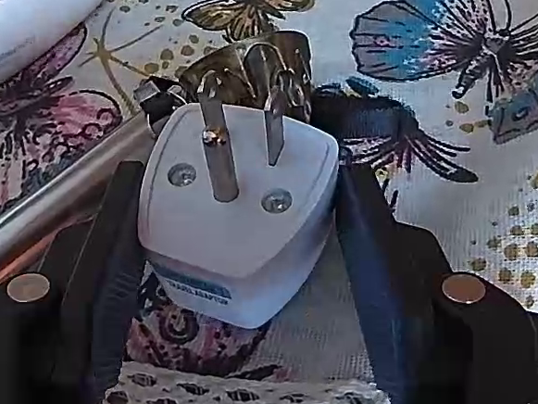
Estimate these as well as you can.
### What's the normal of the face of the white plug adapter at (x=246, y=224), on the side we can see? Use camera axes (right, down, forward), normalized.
[-0.06, -0.45, -0.89]

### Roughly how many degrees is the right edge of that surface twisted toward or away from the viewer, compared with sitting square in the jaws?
6° toward.

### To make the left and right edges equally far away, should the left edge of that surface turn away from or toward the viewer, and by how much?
Turn it 6° toward the viewer.

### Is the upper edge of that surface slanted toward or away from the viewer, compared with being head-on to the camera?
Away.

